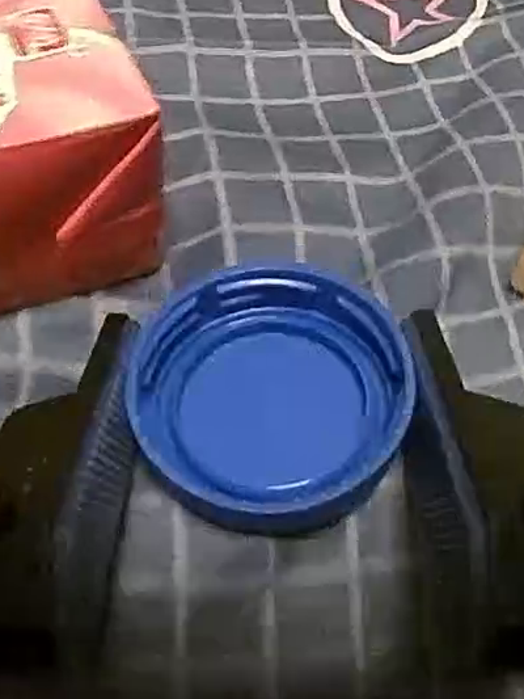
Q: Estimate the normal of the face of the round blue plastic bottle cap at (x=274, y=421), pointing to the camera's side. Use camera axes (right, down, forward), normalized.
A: [-0.05, -0.35, -0.94]
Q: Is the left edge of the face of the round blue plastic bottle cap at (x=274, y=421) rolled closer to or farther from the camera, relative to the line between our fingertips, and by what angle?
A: Farther by 3°.
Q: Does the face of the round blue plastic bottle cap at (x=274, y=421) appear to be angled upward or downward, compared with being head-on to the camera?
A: Up.
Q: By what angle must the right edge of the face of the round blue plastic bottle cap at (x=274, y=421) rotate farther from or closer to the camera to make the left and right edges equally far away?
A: Turn it farther from the camera by 2°.
